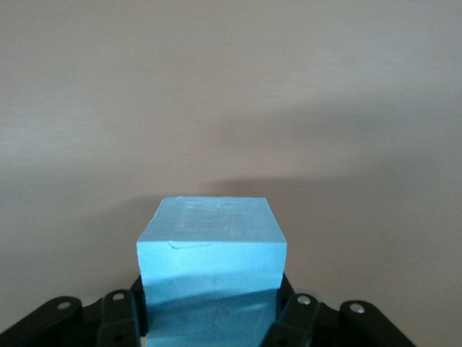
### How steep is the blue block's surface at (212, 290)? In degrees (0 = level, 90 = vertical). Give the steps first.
Normal (right, down, forward): x=0.11, y=0.26, z=-0.96
Up: x=0.09, y=0.14, z=-0.99
Result: 7 degrees.

